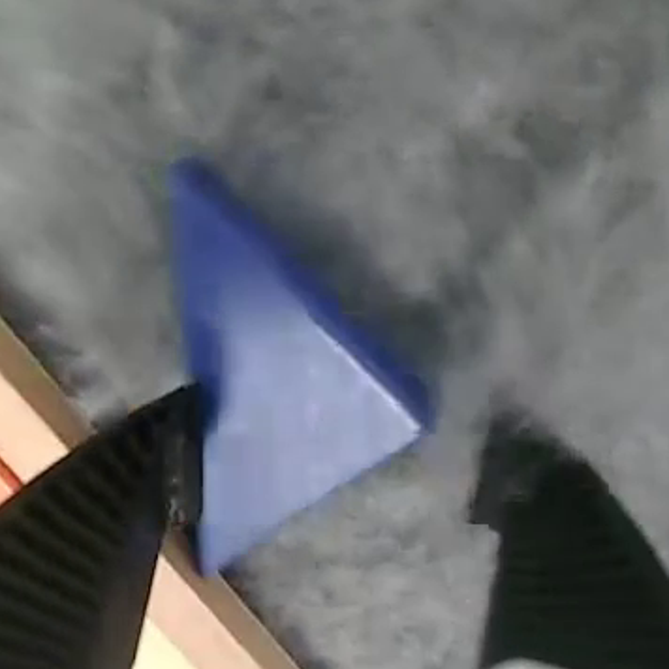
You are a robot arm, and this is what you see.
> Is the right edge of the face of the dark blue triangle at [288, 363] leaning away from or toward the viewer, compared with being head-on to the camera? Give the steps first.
Normal (right, down, forward): [-0.18, 0.38, -0.91]
Result: Toward the viewer.
